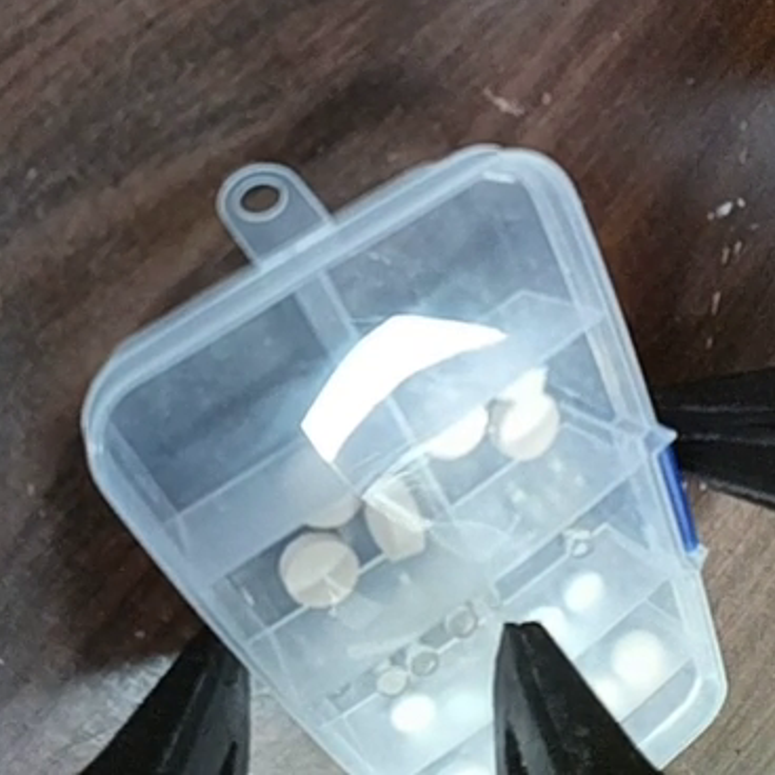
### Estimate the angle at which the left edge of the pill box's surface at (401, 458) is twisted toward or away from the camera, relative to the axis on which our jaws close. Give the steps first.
Normal (right, down, forward): (0.34, 0.22, -0.91)
Line between the fingertips: (1.00, 0.00, 0.02)
Result: 19° toward.

